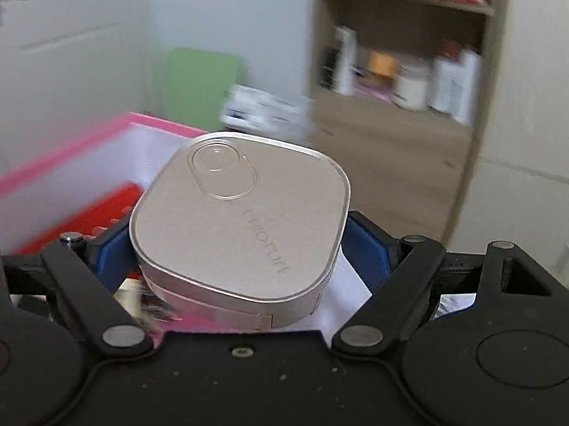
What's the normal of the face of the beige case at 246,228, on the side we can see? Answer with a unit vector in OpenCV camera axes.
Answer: x=0.06, y=-0.62, z=-0.79
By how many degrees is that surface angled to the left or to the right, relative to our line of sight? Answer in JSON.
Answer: {"direction": "none", "degrees": 0}
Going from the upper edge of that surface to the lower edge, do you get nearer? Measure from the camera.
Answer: yep
